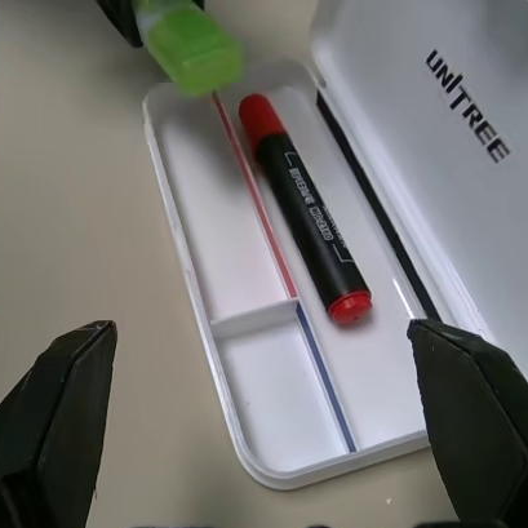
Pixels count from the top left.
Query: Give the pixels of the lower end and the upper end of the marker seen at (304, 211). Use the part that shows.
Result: (355, 321) and (251, 95)
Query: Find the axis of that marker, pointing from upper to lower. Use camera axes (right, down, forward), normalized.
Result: (0.32, 0.81, -0.49)
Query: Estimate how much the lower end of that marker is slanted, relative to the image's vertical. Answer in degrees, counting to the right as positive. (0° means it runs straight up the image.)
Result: 25
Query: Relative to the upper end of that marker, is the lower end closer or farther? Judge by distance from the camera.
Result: Closer
